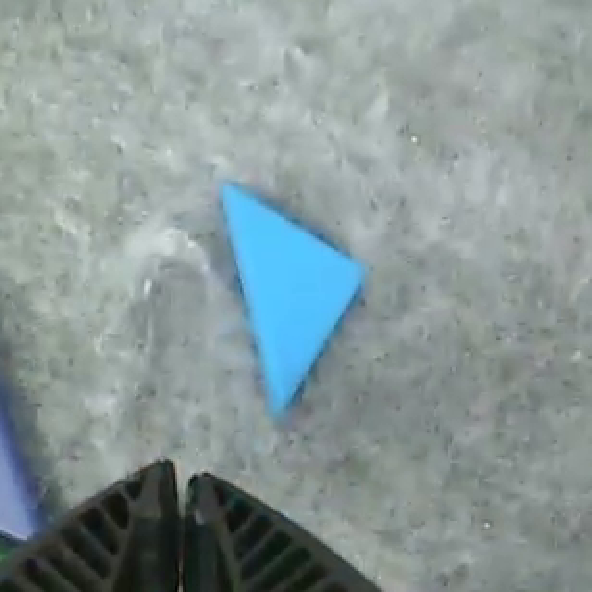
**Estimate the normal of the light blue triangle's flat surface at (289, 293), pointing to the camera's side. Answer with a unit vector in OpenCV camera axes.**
(0.11, -0.15, -0.98)

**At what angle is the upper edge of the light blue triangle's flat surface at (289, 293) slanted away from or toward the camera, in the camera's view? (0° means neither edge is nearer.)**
Away by 9 degrees.

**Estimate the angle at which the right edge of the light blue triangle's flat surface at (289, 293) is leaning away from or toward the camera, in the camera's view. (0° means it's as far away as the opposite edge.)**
Away by 6 degrees.

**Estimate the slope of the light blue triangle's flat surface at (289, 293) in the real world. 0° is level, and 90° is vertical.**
1 degree.

